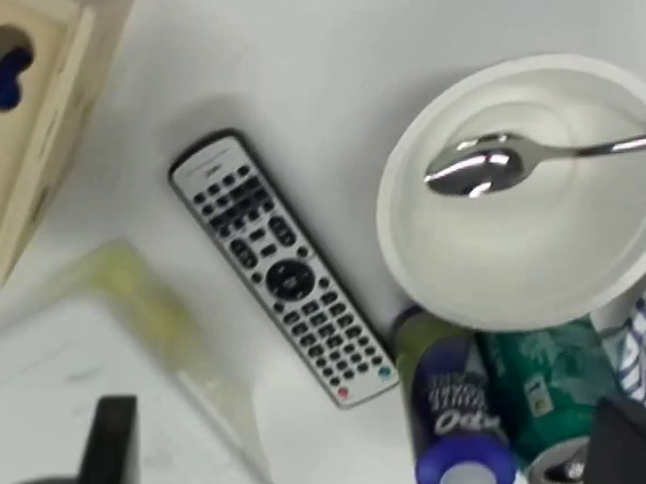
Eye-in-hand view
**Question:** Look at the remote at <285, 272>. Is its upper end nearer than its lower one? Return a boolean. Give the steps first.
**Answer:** Ends: upper <195, 144>; lower <374, 399>
Axis, lower to upper (right, down, forward): (-0.52, -0.77, -0.38)
Result: True

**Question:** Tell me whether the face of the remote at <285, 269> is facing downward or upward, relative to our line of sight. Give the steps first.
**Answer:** Normal (right, down, forward): (0.04, 0.42, -0.90)
Result: Downward.

